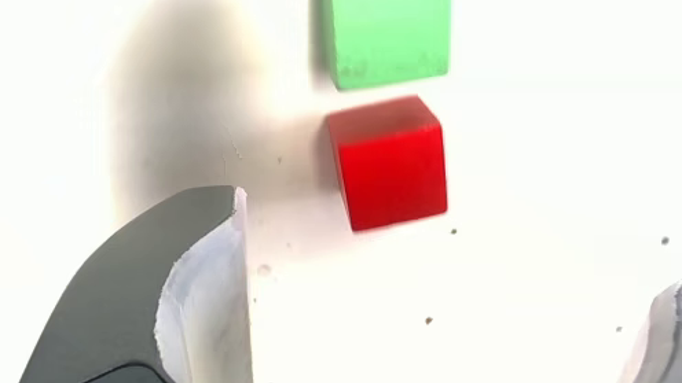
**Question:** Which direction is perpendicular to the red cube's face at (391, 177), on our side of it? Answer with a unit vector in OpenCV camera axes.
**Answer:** x=0.17, y=0.40, z=-0.90

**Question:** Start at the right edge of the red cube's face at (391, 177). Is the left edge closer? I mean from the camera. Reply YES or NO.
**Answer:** YES

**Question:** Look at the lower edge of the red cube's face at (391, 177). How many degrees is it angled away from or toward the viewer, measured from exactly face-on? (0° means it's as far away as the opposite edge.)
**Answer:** 23 deg away from the viewer

